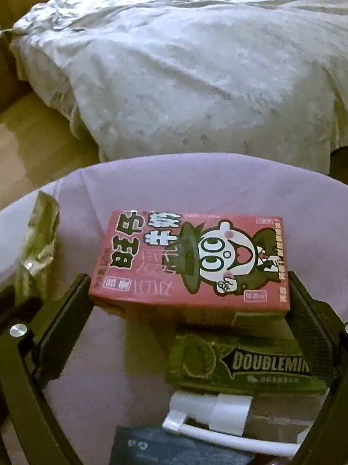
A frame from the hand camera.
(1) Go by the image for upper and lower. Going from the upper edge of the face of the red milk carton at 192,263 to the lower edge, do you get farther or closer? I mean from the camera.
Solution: Closer.
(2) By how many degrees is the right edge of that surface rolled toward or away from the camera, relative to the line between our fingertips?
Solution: Toward the camera by 5°.
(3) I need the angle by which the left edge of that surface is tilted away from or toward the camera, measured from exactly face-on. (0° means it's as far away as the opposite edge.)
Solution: Away from the camera by 3°.
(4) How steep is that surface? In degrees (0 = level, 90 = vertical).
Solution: 10°.
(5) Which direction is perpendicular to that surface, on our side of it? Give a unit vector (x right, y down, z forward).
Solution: x=-0.11, y=-0.54, z=-0.84
